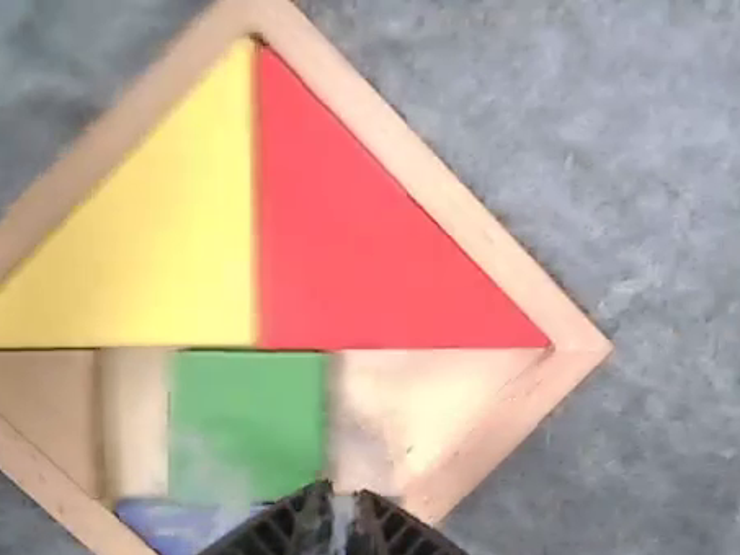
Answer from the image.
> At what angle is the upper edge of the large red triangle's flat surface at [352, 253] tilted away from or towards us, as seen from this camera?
away from us by 7 deg
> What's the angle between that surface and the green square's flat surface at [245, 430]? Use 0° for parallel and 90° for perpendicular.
4 deg
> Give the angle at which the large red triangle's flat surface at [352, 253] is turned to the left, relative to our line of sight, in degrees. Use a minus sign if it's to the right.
-3
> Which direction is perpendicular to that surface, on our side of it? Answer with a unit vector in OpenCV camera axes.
[0.07, -0.09, -0.99]
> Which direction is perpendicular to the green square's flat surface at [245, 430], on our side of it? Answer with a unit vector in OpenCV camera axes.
[0.10, -0.03, -0.99]
